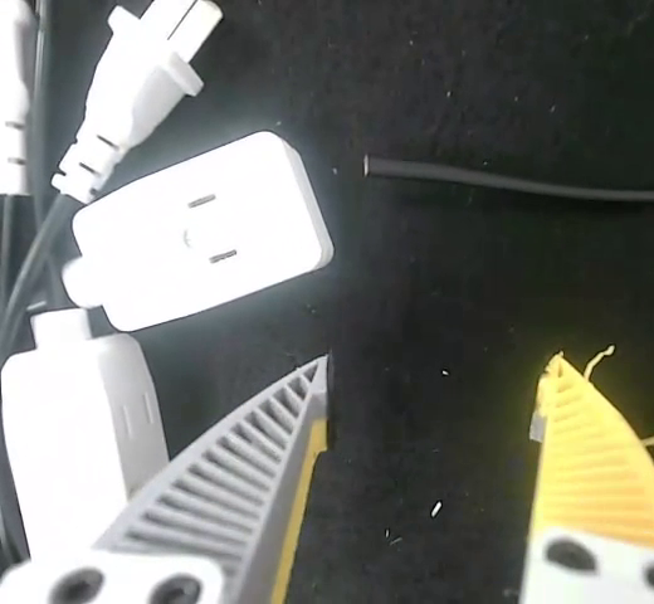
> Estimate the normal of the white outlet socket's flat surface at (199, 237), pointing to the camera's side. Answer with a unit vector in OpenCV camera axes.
(-0.13, 0.06, -0.99)
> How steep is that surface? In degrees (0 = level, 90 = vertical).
3 deg
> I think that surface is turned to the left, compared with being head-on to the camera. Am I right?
yes
